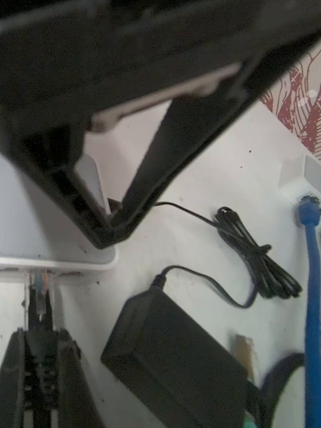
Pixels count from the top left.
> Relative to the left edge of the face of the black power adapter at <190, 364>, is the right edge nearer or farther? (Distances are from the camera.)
Farther
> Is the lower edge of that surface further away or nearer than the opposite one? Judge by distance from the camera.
Nearer
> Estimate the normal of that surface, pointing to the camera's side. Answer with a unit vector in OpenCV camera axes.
(0.64, -0.49, -0.59)
